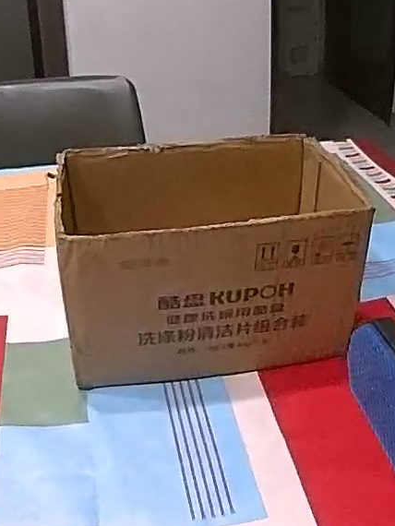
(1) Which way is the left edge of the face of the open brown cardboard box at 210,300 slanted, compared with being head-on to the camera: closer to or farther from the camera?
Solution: Closer
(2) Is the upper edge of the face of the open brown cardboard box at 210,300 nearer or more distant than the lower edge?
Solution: Nearer
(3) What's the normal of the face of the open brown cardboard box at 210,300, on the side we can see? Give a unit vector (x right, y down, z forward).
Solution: x=0.17, y=0.58, z=-0.80
